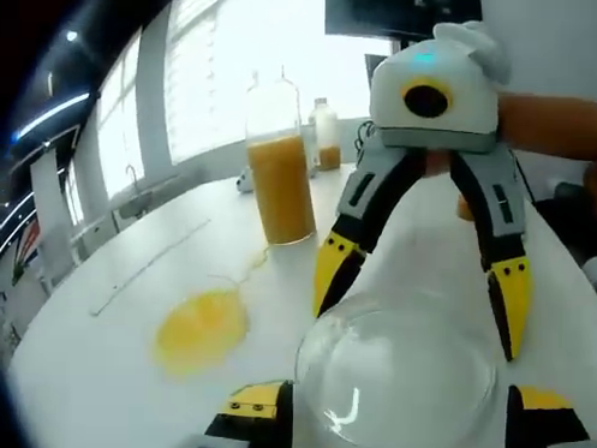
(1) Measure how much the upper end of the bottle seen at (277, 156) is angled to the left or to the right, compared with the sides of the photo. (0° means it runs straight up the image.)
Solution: To the left by 6°.
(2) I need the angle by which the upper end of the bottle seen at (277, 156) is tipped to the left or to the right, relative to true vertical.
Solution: To the right by 1°.
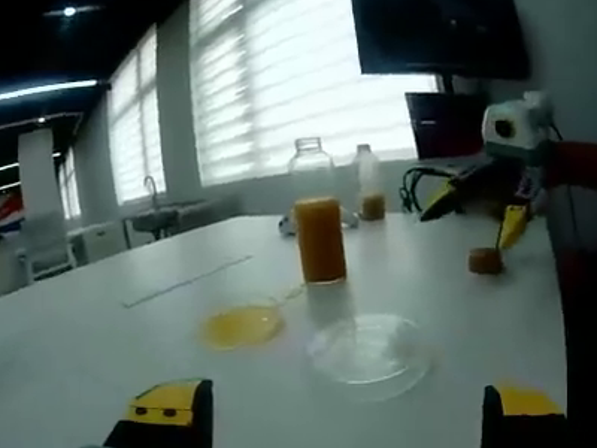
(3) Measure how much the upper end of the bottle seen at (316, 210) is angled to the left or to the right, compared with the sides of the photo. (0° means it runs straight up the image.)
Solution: To the left by 6°.
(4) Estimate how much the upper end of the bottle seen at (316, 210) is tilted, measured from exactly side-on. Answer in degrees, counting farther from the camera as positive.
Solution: -5
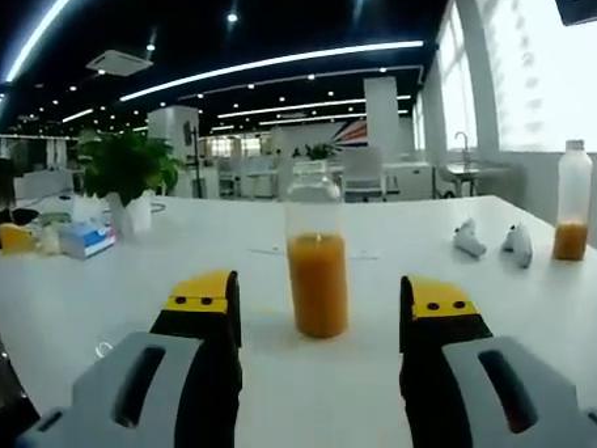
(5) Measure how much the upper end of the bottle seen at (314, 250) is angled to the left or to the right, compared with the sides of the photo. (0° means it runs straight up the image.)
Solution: To the left by 6°.
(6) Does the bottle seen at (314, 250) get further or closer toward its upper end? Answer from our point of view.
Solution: Closer.
